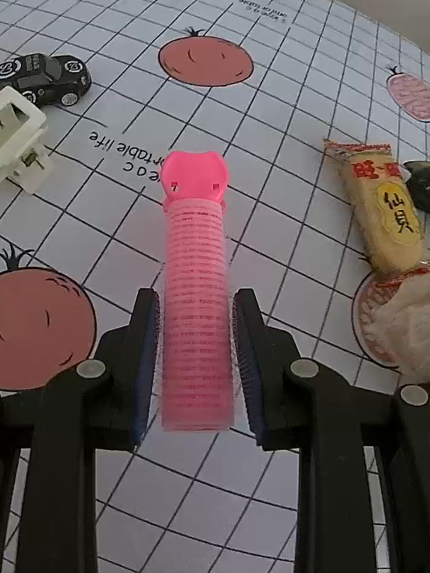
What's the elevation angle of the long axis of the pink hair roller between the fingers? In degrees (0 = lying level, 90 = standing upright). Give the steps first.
Ends: lower <195, 431>; upper <195, 151>
Axis, upper to lower (right, down, forward): [0.02, 0.95, -0.30]
Up: [0.21, -0.28, -0.94]
Result: 1 degree.
